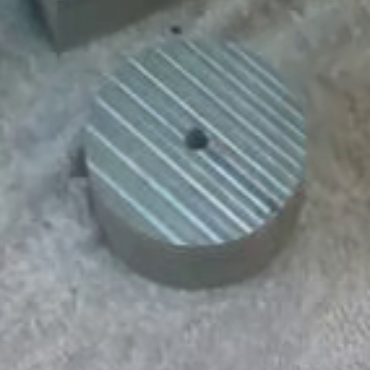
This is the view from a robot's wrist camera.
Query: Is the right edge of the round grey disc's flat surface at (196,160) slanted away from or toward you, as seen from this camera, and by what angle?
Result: away from me by 1 degree
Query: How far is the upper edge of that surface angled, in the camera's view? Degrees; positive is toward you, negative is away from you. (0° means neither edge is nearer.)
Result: -22
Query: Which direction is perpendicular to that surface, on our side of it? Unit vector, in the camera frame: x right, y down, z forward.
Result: (0.01, -0.35, -0.94)
